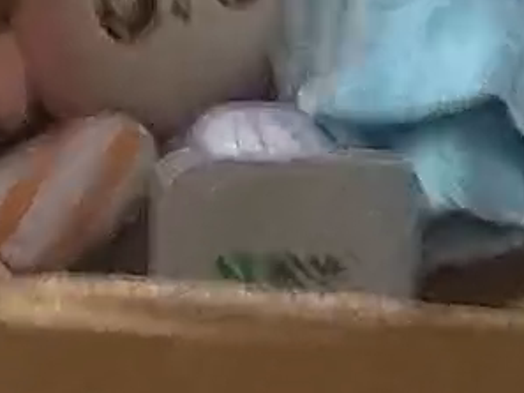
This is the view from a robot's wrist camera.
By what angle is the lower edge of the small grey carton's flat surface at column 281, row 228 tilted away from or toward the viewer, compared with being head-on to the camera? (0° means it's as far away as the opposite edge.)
2° toward the viewer
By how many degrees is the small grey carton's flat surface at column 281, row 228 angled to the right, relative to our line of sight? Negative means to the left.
-4
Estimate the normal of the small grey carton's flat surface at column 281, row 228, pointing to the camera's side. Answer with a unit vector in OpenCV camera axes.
x=-0.08, y=-0.06, z=-1.00
